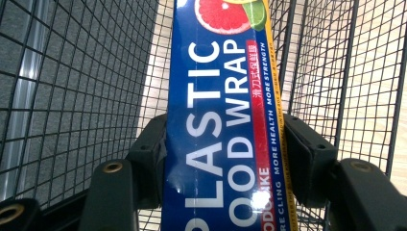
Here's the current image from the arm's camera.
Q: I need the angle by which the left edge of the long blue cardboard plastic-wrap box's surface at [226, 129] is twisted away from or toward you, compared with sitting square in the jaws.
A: away from me by 2°
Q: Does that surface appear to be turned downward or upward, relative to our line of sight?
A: upward
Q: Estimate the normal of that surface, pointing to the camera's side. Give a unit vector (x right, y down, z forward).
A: x=-0.04, y=-0.29, z=-0.96
